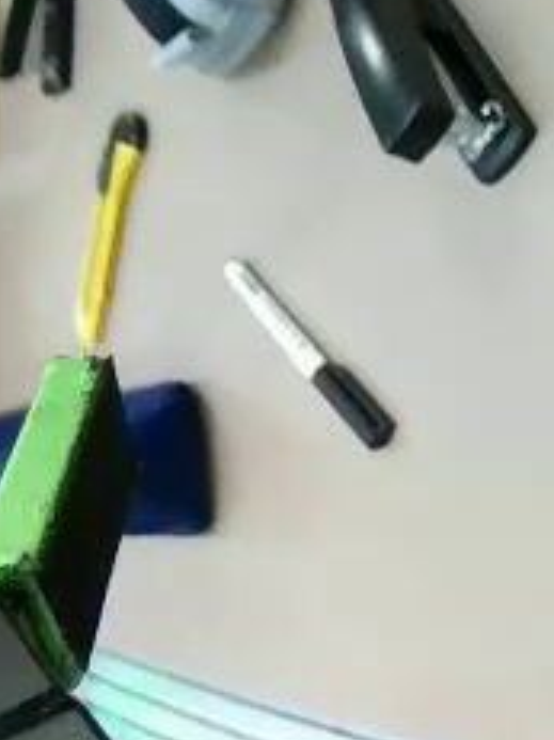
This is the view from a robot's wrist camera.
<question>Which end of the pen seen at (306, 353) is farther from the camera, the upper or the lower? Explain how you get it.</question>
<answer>Ends: lower (387, 442); upper (227, 263)
Axis, upper to lower (right, down, forward): (0.48, 0.57, -0.67)
Result: the upper end</answer>
